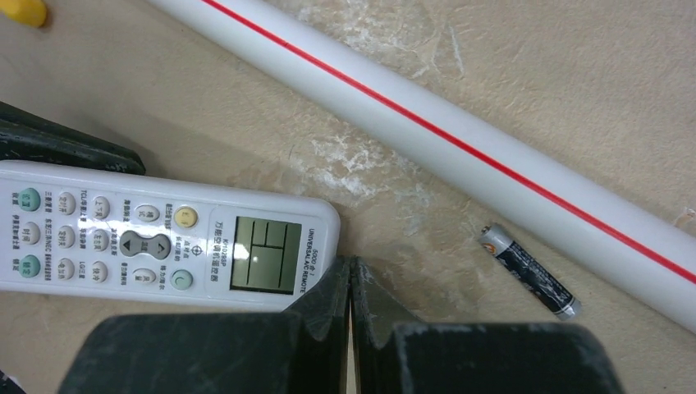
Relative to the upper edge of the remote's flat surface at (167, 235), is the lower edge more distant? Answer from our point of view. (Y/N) Y
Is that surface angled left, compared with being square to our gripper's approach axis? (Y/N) N
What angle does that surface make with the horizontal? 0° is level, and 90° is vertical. 24 degrees
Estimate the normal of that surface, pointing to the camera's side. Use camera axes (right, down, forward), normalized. (0.10, 0.14, -0.98)
